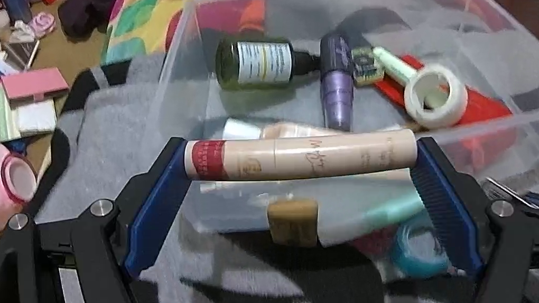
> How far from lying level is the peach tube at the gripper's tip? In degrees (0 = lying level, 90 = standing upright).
3 degrees.
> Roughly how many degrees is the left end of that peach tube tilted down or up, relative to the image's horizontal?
5 degrees down.
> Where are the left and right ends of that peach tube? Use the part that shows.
<184, 163> and <416, 144>
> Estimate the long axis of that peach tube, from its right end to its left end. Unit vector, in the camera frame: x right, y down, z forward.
x=-0.99, y=0.07, z=0.08
